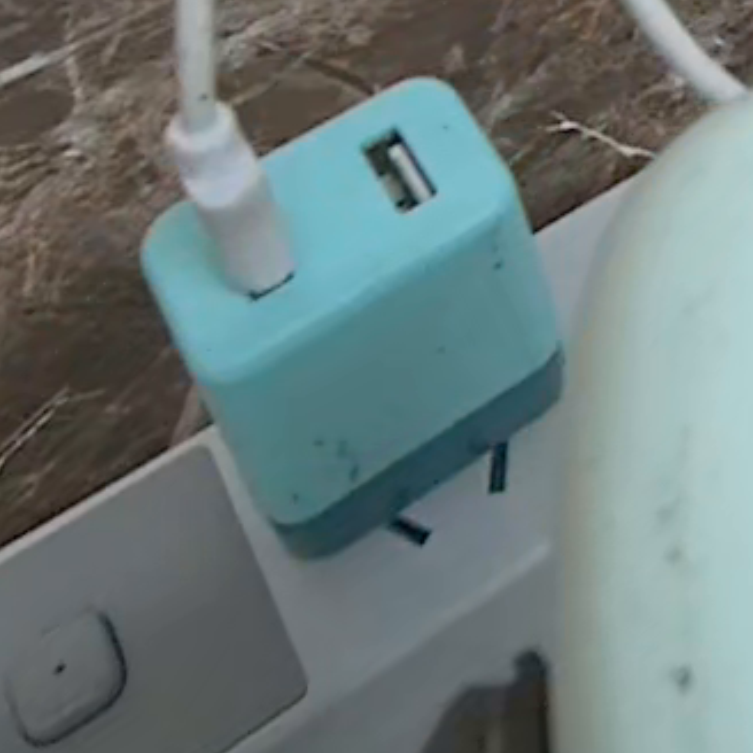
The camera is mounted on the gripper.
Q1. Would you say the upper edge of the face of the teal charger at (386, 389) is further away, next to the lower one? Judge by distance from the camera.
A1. No.

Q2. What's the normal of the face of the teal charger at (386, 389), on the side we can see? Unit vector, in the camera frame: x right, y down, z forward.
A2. [0.41, 0.71, -0.57]

